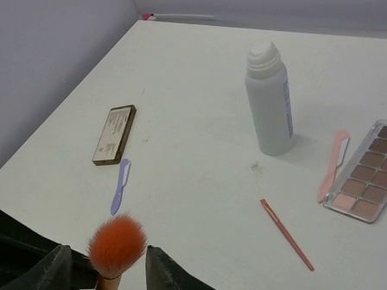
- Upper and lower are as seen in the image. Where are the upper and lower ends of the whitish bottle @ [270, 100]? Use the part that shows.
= [261, 43] and [277, 155]
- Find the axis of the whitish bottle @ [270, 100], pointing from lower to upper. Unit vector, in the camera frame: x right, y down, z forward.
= [-0.27, -0.67, -0.69]
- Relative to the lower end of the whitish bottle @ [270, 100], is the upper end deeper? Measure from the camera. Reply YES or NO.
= NO
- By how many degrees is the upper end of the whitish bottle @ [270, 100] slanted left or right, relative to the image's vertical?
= left by 8°
